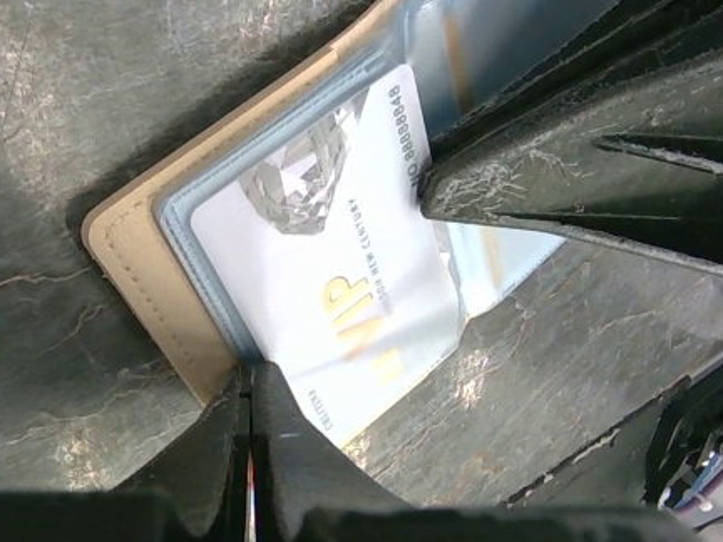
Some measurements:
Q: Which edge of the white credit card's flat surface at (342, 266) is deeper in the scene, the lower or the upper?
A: lower
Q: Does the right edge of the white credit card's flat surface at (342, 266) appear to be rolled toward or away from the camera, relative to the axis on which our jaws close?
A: away
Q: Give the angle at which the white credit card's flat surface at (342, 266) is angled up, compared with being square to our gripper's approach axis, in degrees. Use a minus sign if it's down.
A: 22
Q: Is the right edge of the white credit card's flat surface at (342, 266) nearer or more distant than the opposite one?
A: more distant
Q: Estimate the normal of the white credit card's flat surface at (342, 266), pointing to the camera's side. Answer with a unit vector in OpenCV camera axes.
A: [0.64, 0.36, -0.68]
